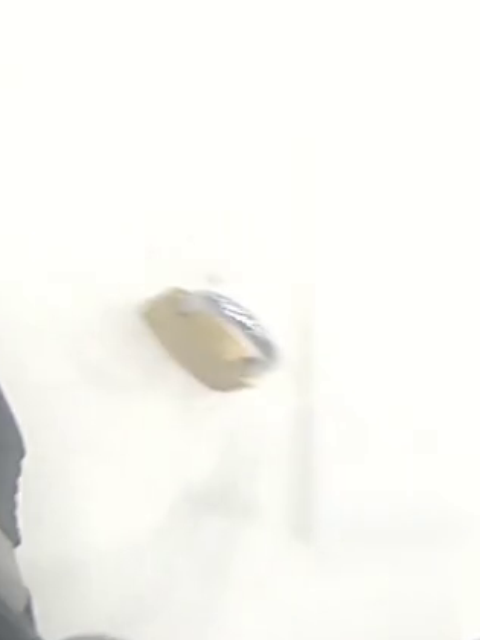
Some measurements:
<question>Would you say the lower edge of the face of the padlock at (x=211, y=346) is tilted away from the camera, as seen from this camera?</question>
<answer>yes</answer>
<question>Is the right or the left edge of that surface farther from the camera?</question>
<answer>left</answer>
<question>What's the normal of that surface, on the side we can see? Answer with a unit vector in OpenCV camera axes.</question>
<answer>x=-0.53, y=0.68, z=-0.51</answer>
